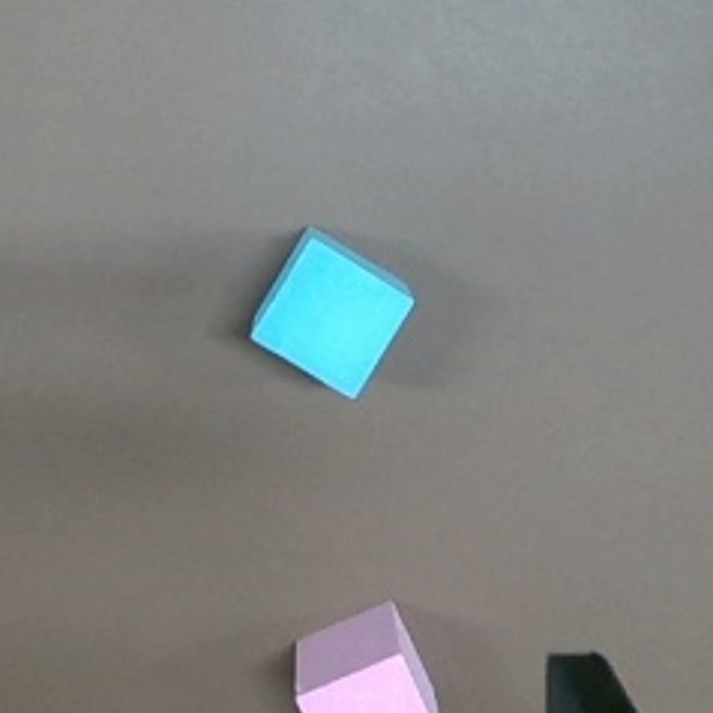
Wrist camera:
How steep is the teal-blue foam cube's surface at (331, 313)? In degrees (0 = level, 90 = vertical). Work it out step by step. Normal (right, down, forward): (0.05, 0.20, -0.98)
Up: (0.05, 0.21, -0.98)
Result: 0°
